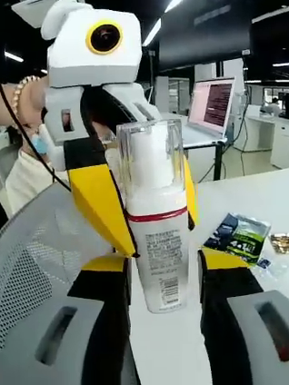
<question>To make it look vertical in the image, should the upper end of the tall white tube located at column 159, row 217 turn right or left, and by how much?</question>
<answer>Turn it right by 4 deg.</answer>
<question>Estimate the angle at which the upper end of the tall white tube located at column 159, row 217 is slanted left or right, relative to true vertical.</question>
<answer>Left by 1 deg.</answer>
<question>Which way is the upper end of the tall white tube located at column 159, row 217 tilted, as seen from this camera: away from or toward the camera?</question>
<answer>Toward.</answer>
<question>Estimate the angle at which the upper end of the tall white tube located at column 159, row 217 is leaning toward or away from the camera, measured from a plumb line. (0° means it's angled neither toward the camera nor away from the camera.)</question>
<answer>Away by 8 deg.</answer>
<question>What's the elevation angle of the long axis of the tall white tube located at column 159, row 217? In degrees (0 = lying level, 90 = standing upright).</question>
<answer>82 deg.</answer>
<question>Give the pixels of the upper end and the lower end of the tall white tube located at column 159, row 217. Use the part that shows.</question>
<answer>column 152, row 121 and column 166, row 312</answer>
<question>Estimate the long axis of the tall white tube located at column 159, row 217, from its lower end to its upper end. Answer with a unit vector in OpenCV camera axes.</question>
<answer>(-0.08, -0.95, -0.31)</answer>
